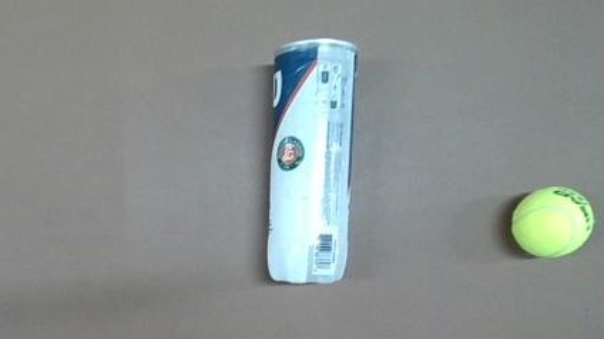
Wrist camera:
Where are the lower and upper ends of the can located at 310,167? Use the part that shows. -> 303,282 and 317,39
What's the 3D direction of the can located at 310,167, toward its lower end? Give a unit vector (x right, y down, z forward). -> (-0.04, 1.00, -0.08)
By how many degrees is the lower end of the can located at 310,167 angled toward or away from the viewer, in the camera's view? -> 5° toward the viewer
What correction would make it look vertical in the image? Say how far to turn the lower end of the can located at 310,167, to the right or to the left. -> turn it 3° to the right
